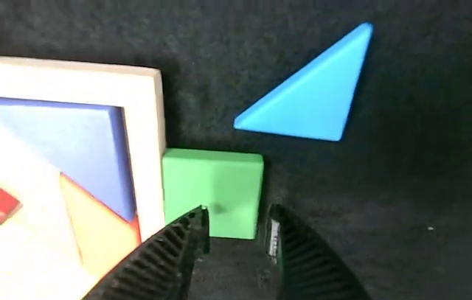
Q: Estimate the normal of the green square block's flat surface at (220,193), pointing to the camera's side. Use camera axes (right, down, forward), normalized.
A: [-0.06, 0.49, -0.87]
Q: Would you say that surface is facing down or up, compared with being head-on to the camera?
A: down
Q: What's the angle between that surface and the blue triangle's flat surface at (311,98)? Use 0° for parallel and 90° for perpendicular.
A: 4°
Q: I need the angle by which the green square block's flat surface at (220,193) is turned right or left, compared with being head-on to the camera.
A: left by 7°
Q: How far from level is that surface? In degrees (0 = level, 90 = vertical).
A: 0°
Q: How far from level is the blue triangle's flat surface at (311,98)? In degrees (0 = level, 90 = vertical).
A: 4°
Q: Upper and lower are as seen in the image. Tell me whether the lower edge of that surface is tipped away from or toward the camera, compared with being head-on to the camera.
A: away
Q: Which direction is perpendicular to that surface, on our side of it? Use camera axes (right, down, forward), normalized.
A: [-0.11, 0.45, -0.89]
